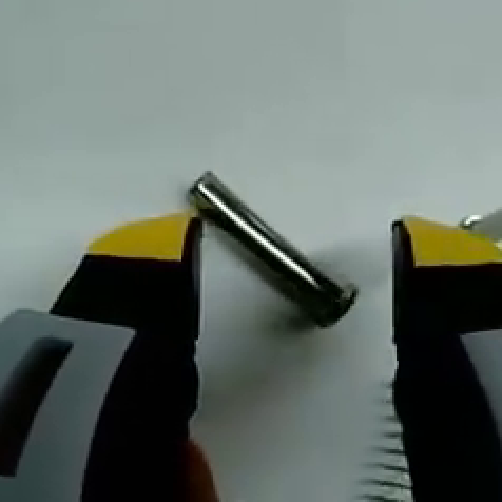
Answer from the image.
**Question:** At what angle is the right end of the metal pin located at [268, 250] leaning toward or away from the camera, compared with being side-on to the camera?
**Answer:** away from the camera by 3°

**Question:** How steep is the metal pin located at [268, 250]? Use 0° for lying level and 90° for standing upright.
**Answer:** 2°

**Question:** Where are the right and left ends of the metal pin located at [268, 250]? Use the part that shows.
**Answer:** [343, 317] and [197, 179]

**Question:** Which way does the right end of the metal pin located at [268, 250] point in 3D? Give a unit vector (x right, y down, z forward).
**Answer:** x=0.70, y=0.71, z=0.02

